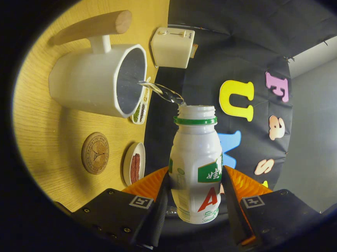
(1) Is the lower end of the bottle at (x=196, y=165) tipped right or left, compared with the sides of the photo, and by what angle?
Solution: 2° right
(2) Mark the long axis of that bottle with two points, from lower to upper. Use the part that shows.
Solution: (x=198, y=223) and (x=195, y=105)
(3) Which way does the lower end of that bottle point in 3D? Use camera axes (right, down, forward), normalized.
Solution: [0.02, 1.00, 0.04]
